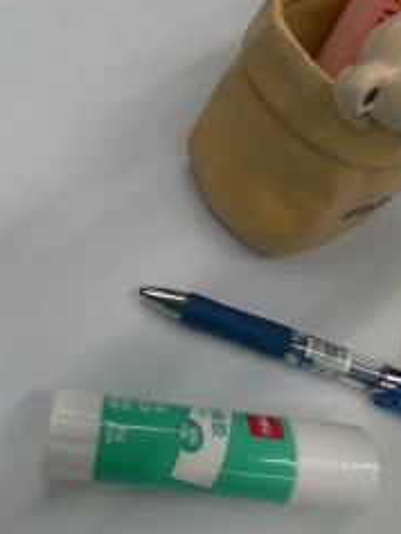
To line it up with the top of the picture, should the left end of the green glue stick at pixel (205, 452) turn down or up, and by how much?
Turn it 8° down
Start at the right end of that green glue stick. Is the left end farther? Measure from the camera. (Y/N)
N
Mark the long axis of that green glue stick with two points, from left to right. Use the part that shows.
(48, 429) and (377, 477)
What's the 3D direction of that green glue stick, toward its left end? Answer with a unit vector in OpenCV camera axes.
x=-0.97, y=-0.17, z=-0.17
